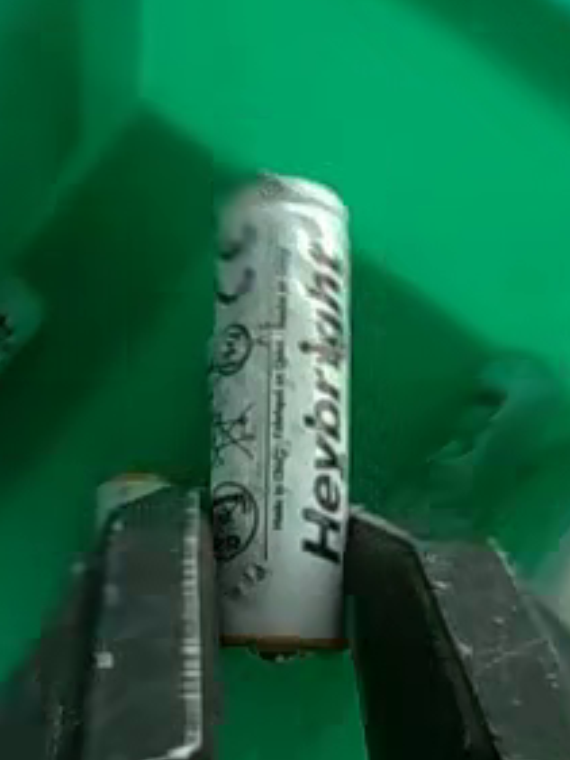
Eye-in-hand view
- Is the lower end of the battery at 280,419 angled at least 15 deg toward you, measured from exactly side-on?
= yep
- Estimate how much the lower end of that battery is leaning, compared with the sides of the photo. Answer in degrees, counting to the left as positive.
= 1
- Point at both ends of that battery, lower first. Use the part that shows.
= 276,653 and 284,177
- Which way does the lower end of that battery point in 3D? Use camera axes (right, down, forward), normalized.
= (-0.01, 0.89, -0.45)
